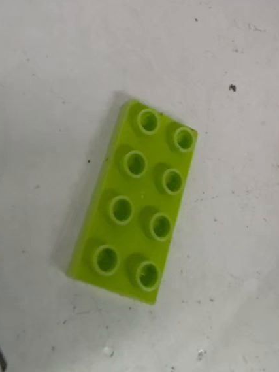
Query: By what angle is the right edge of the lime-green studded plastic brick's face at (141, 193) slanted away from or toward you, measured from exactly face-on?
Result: 26° away from me
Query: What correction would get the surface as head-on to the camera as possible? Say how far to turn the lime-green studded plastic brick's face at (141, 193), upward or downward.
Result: Turn it 6° downward
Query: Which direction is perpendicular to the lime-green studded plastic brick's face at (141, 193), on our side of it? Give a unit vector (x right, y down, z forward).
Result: (0.43, -0.10, -0.90)
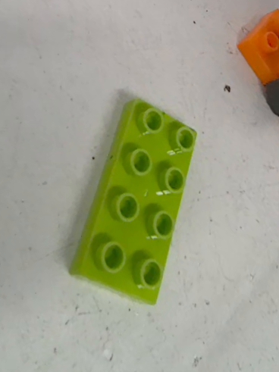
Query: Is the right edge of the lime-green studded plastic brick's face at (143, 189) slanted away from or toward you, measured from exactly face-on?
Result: Away from me
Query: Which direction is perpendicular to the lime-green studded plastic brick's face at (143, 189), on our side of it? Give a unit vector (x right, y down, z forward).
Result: (0.48, -0.12, -0.87)
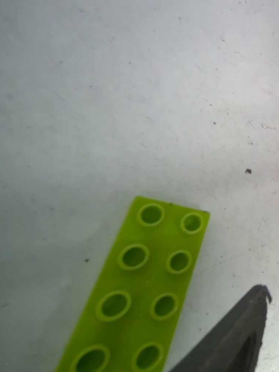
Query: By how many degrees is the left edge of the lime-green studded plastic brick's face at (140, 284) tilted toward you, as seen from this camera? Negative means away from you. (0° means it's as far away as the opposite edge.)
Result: 3
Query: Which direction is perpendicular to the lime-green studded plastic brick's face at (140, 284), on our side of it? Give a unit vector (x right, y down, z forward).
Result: (0.04, -0.25, -0.97)
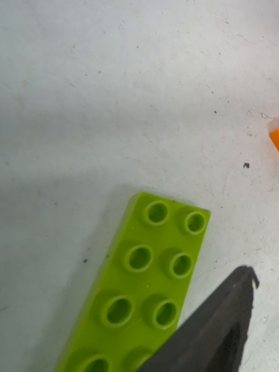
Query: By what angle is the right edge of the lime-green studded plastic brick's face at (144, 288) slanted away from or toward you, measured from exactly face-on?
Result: 15° away from me
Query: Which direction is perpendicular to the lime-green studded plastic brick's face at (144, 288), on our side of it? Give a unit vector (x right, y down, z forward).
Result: (0.23, -0.20, -0.95)
